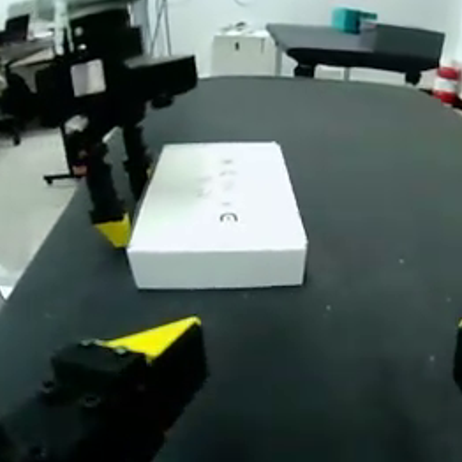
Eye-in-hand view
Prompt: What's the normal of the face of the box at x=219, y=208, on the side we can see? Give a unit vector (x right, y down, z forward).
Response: (-0.03, -0.79, -0.62)

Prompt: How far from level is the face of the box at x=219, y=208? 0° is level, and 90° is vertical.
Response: 2 degrees.

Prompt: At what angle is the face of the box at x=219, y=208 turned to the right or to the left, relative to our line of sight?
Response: 4 degrees to the left.

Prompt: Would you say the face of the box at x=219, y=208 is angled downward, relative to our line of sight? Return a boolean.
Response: False

